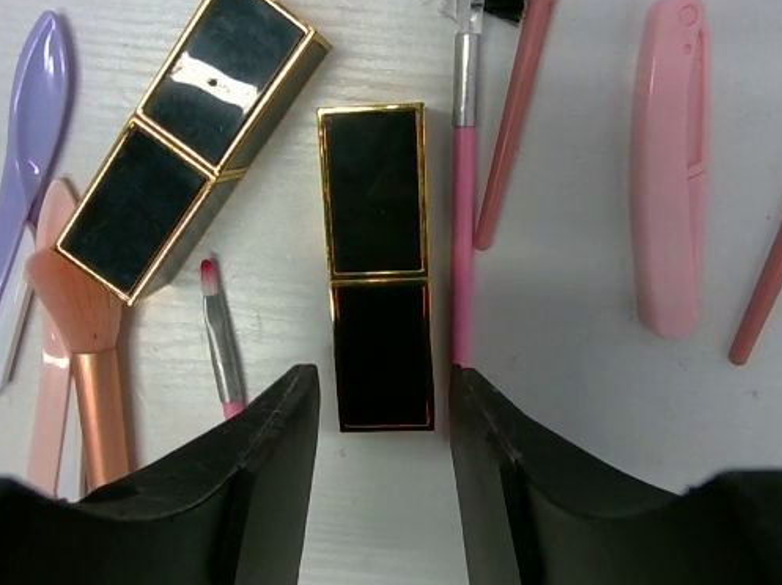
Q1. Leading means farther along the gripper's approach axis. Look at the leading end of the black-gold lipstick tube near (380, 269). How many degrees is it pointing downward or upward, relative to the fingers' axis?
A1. 51 degrees up

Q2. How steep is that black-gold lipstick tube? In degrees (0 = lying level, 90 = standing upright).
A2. 4 degrees

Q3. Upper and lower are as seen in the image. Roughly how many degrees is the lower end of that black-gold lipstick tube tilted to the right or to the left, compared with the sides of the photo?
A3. 3 degrees right

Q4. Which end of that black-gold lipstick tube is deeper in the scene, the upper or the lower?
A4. Lower

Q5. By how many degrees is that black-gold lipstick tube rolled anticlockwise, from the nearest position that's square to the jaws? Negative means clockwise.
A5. 3

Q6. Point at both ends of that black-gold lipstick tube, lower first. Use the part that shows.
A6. (389, 430) and (370, 105)

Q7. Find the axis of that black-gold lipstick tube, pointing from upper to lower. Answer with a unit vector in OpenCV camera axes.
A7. x=0.05, y=0.98, z=0.18

